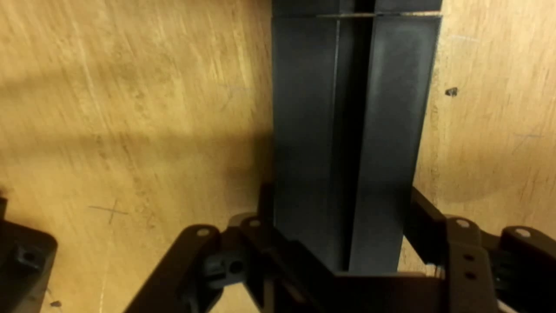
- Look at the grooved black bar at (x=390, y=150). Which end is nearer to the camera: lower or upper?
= upper
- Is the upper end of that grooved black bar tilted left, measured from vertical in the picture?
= no
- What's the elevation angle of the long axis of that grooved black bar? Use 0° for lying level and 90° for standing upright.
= 2 degrees
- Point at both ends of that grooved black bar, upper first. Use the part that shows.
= (x=411, y=16) and (x=370, y=277)
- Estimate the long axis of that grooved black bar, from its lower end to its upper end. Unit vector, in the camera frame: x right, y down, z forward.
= [0.01, -0.93, -0.37]
